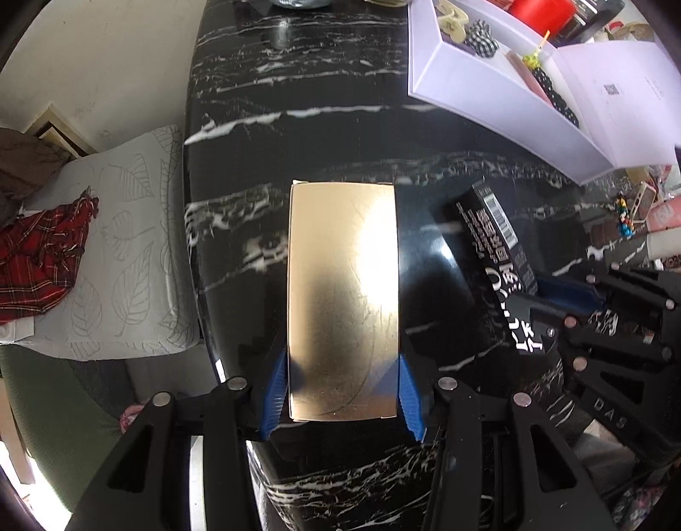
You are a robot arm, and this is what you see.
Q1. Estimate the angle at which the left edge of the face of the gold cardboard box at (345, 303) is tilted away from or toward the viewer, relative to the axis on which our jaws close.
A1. 4 degrees toward the viewer

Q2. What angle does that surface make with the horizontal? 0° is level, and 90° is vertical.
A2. 4 degrees

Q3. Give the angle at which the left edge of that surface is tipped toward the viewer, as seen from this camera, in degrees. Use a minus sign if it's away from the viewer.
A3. 6

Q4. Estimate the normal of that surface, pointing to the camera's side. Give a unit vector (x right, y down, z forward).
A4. [0.09, -0.20, -0.98]

